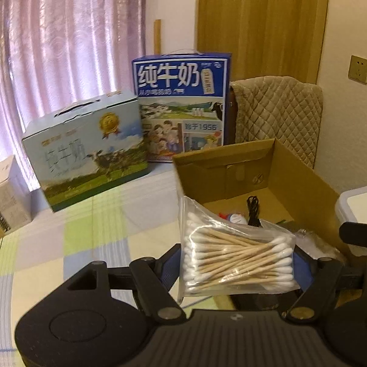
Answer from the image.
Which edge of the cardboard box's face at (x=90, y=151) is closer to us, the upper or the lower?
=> Upper
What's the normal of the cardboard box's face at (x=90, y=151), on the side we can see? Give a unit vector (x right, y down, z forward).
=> [0.46, 0.52, -0.72]
